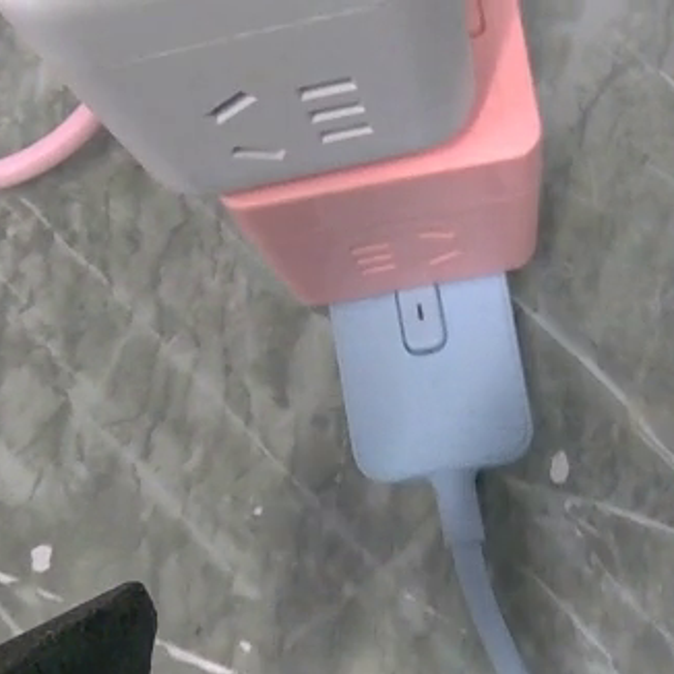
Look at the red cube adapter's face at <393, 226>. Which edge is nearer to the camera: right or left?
The left edge.
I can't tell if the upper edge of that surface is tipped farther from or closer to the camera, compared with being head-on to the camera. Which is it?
Closer to the camera.
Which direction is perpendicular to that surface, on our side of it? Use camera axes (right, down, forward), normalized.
x=0.13, y=0.95, z=-0.29
